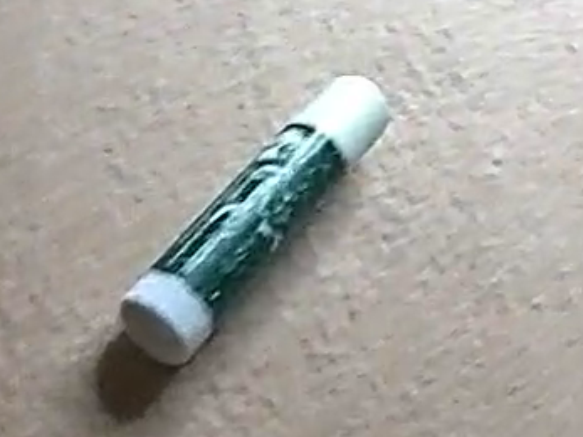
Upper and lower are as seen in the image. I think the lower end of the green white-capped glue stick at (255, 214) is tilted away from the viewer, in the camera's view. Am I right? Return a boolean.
false
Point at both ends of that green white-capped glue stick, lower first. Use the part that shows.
(135, 344) and (376, 85)
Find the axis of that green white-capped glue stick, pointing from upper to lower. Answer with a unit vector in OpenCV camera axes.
[-0.54, 0.60, -0.58]
